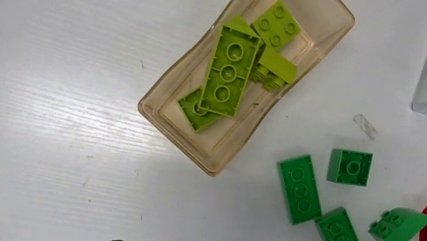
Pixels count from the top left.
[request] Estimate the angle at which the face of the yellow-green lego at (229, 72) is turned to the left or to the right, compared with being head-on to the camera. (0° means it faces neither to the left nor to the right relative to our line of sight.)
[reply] right by 6°
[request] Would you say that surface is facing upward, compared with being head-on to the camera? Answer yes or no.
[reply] no
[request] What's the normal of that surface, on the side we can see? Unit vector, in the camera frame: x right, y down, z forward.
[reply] (0.07, 0.28, -0.96)
